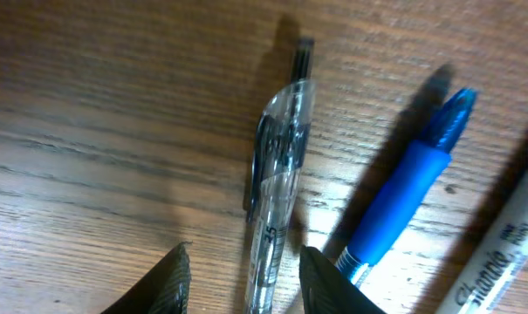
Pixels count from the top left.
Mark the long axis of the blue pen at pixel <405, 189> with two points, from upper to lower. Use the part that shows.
<470, 89> and <346, 277>
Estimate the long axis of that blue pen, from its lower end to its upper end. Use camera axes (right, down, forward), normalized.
x=0.39, y=-0.87, z=-0.29
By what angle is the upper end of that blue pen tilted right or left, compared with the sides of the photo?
Right by 33 deg
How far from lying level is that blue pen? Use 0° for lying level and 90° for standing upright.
2 deg
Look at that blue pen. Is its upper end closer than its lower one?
Yes
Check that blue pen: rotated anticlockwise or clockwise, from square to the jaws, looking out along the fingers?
Clockwise
